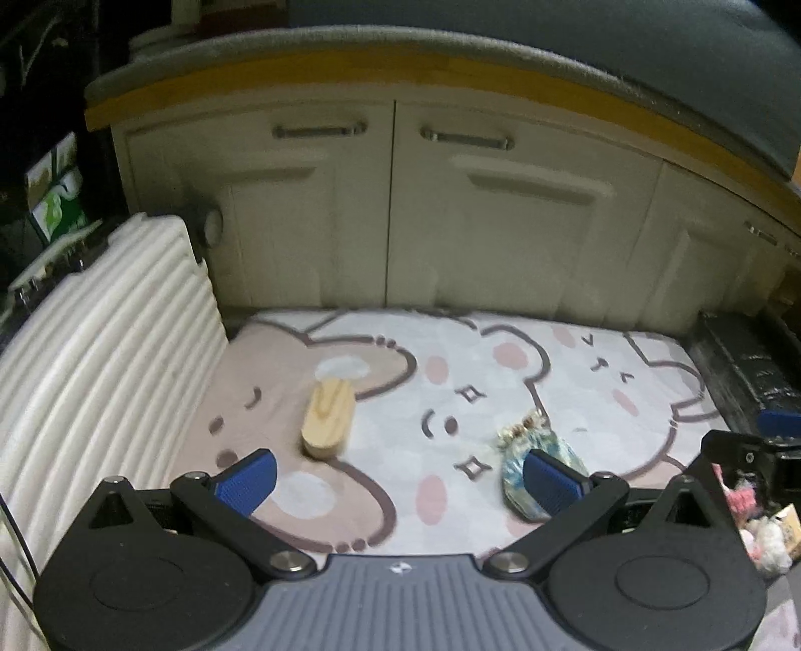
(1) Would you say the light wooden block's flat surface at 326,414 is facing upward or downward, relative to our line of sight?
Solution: up
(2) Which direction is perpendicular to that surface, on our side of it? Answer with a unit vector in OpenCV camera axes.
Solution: (0.04, -0.79, -0.62)
